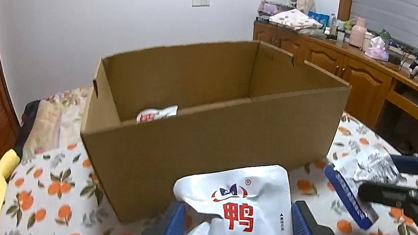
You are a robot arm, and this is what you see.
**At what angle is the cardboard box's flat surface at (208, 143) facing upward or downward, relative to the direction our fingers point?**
Downward by 28 deg.

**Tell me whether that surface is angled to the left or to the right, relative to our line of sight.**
To the right.

